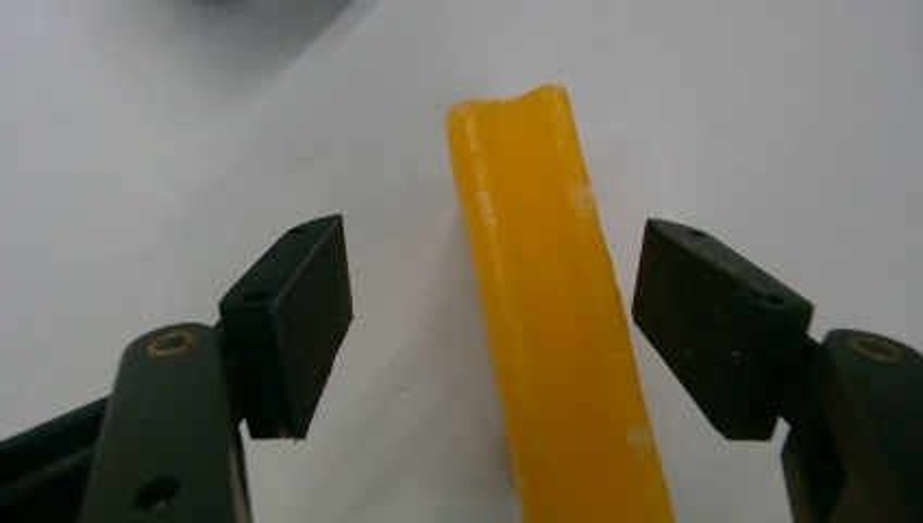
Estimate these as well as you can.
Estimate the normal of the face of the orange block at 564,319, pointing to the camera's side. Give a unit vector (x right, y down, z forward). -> (-0.07, -0.15, -0.99)
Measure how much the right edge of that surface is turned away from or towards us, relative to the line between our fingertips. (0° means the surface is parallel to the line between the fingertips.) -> 4 deg towards
